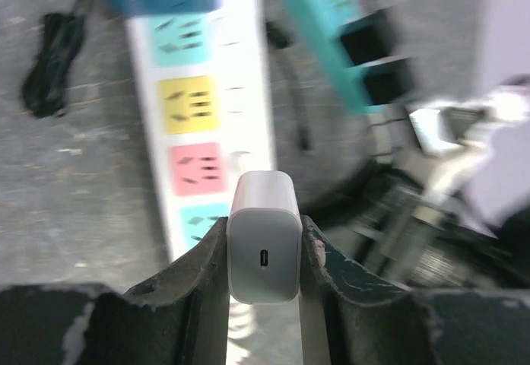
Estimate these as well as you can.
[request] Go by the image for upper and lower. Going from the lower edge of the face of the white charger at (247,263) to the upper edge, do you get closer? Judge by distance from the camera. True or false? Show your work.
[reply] Normal (right, down, forward): (0.01, 0.29, -0.96)
Result: true
